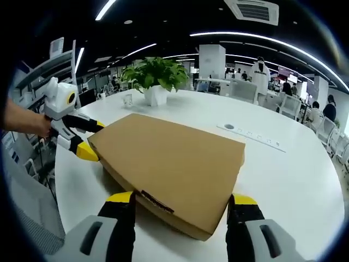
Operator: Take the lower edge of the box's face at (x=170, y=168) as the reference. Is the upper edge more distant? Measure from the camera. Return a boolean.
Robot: True
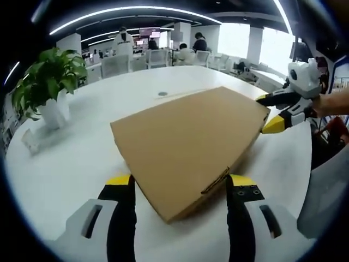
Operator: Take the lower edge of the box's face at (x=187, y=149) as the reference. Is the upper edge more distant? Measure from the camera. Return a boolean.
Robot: True
